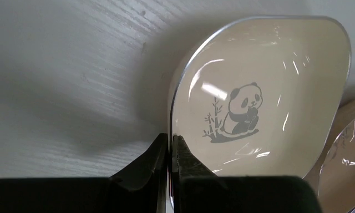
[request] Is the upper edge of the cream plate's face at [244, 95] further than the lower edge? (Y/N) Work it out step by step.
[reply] Normal (right, down, forward): (0.36, 0.35, -0.87)
Result: N
